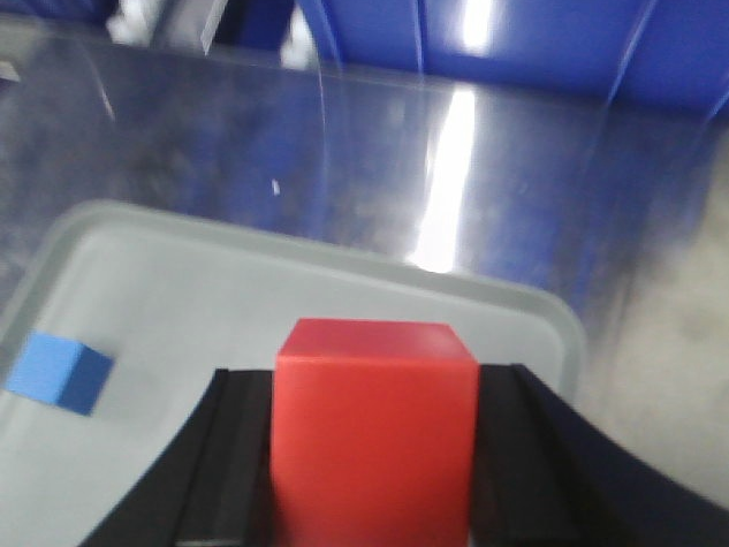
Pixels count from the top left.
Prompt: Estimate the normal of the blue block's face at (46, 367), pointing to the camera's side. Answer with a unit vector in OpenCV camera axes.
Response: x=-0.13, y=-0.56, z=-0.82

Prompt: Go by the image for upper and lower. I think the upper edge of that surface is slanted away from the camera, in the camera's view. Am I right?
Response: yes

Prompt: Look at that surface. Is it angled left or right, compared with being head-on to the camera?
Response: left

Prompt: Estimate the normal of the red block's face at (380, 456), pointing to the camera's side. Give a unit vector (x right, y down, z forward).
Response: x=0.07, y=0.14, z=-0.99

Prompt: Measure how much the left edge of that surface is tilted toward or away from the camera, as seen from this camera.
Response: 6 deg toward

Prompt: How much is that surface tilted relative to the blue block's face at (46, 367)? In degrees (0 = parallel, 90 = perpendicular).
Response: 44 deg

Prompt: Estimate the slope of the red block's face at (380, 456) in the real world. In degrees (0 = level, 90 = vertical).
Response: 36 deg

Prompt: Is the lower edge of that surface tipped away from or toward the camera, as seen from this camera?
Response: away

